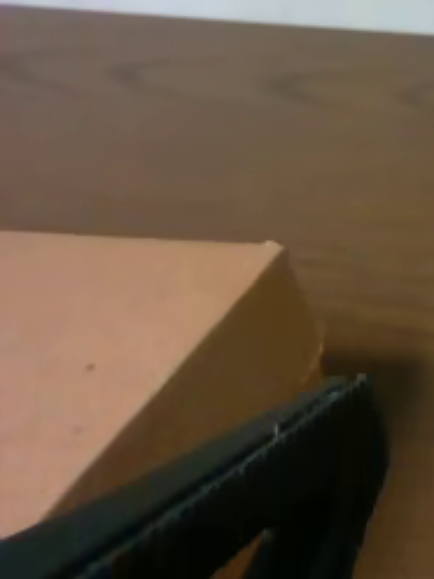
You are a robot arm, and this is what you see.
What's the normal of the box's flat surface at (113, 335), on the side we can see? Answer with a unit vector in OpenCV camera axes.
(-0.26, -0.79, -0.56)

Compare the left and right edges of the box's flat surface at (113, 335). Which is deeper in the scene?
The left edge

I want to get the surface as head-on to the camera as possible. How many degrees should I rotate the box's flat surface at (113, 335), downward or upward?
Turn it downward by 53°

